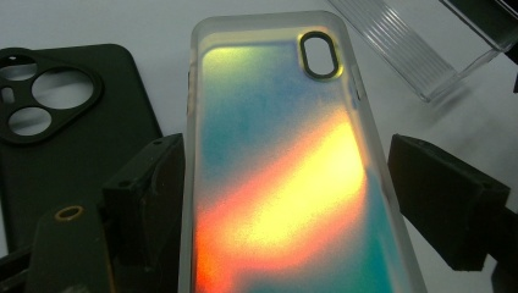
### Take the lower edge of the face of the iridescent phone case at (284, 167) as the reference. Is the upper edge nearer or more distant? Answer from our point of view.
More distant

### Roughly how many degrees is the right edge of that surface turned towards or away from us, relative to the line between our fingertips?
1 deg towards us

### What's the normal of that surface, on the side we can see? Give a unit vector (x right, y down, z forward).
[-0.02, -0.36, -0.93]

